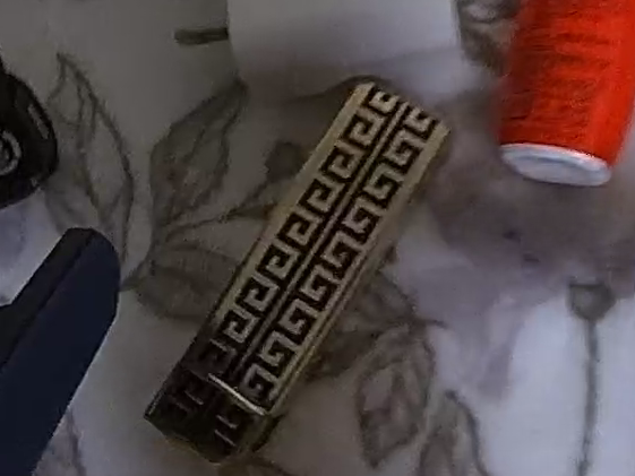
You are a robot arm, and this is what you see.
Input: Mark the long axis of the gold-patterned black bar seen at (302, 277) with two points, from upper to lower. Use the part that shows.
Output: (411, 102) and (191, 449)
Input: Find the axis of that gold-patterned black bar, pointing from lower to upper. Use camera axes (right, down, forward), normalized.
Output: x=0.53, y=-0.85, z=-0.01
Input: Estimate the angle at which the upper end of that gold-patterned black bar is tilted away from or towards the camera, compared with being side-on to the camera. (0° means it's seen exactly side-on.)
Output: towards by 5°
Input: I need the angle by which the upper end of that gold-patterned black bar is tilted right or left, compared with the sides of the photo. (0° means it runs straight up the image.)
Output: right by 32°
